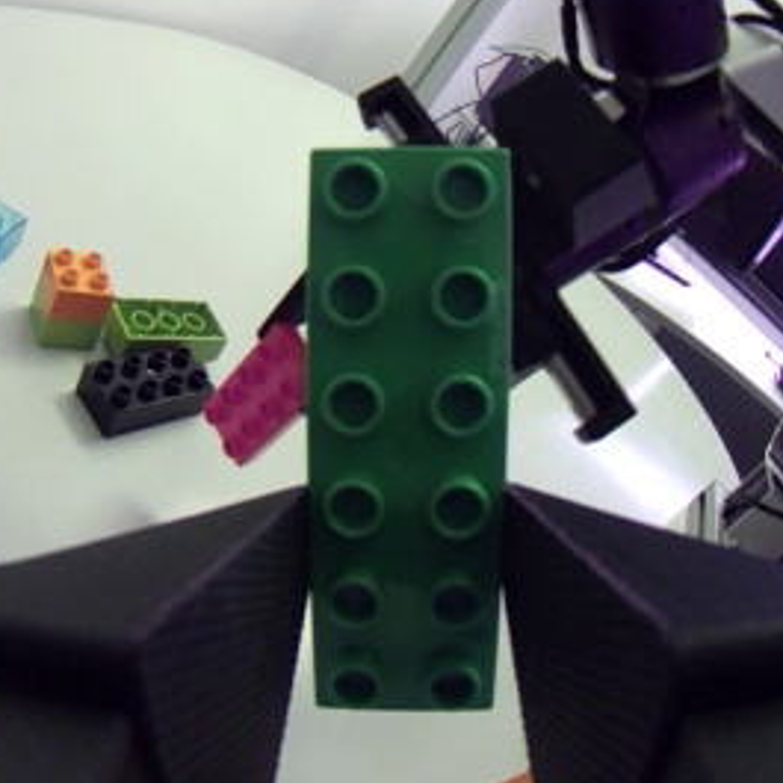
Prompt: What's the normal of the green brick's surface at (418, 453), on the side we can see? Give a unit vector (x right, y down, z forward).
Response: x=-0.02, y=0.10, z=-0.99

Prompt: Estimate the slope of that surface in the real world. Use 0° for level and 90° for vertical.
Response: 65°.

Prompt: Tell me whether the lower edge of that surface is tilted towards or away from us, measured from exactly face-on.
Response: Away.

